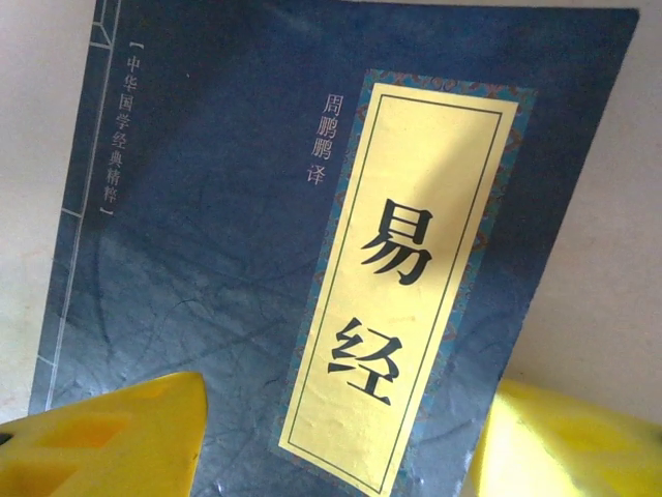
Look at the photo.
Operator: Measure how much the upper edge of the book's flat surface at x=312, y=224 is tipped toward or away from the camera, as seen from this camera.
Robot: 0 degrees
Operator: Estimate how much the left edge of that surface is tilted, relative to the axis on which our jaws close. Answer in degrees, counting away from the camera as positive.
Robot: 20
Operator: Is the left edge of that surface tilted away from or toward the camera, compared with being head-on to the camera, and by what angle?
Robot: away by 23 degrees
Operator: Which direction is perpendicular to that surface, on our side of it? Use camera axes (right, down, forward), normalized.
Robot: [-0.35, 0.06, -0.94]
